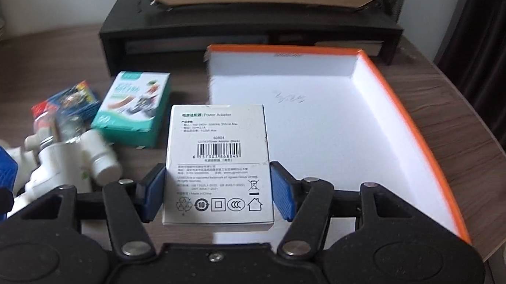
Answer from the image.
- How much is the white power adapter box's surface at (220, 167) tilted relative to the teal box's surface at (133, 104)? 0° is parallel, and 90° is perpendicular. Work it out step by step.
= Normal (right, down, forward): [0.10, -0.46, -0.88]
Other normal: [0.10, -0.63, -0.77]
Result: 12 deg
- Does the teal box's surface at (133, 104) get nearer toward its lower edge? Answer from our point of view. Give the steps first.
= Normal (right, down, forward): [0.10, -0.63, -0.77]
Result: yes
